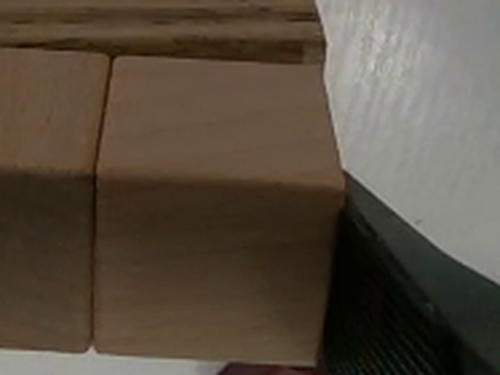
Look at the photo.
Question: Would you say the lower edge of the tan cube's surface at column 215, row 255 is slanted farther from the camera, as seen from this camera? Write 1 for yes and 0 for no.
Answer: 1

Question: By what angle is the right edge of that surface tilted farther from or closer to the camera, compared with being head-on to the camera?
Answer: 0°

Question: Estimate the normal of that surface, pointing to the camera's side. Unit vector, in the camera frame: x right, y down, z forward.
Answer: x=0.02, y=0.56, z=-0.83

